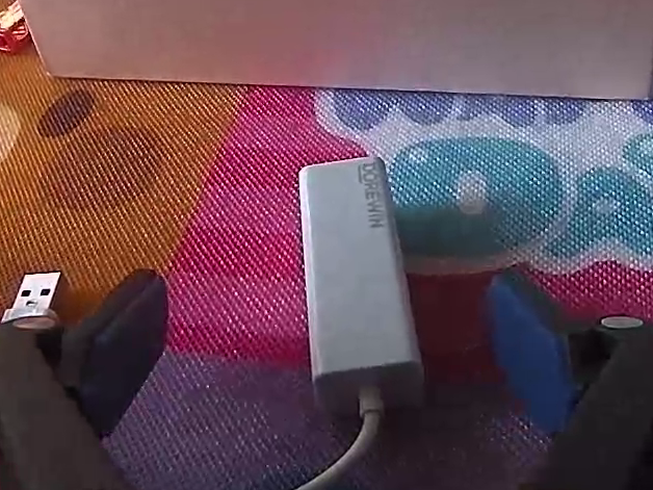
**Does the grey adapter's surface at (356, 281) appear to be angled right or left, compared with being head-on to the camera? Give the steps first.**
Normal (right, down, forward): [-0.15, -0.66, -0.74]
Result: Left.

